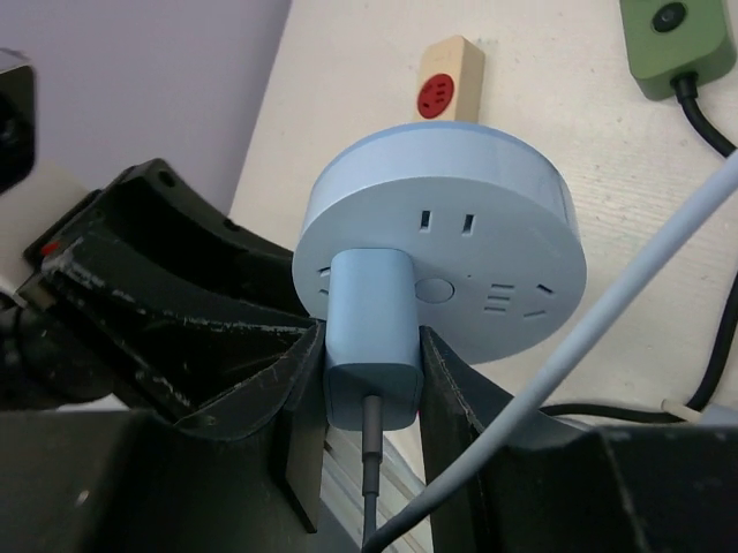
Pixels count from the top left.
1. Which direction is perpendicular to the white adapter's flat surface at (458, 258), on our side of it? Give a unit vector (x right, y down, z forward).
x=-0.08, y=0.74, z=-0.67
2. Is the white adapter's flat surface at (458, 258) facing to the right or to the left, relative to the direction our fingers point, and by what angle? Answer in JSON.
{"direction": "left", "degrees": 4}
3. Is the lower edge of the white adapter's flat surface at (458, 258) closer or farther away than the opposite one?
Farther away
